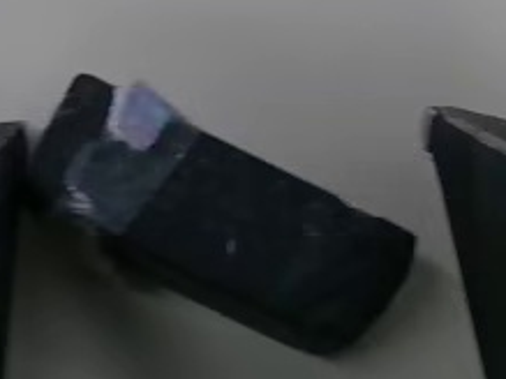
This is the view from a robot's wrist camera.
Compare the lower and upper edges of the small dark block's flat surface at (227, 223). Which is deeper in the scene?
the upper edge

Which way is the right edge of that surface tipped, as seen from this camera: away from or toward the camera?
away from the camera

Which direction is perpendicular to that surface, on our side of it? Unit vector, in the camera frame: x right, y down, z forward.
[0.23, -0.20, -0.95]

